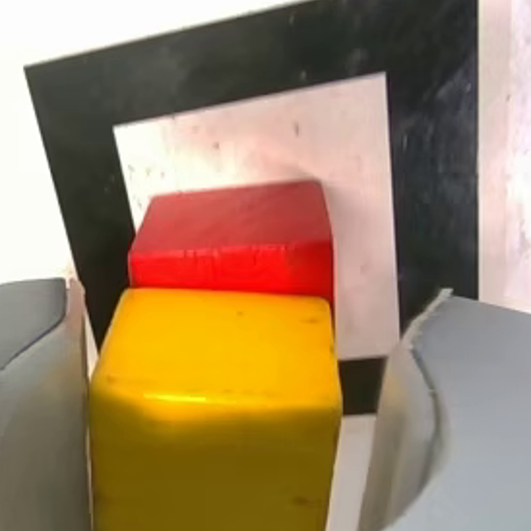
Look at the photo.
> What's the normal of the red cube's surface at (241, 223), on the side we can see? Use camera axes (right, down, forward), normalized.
[-0.05, -0.93, -0.35]
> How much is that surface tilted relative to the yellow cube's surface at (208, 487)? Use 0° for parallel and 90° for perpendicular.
86°
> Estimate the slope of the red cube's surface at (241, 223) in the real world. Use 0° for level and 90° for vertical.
88°
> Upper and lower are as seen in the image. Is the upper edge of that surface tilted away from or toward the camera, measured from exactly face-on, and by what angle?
72° away
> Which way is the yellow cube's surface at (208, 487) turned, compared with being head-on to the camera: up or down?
Down
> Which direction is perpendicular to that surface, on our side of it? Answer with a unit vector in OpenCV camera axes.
[0.01, 0.29, -0.96]
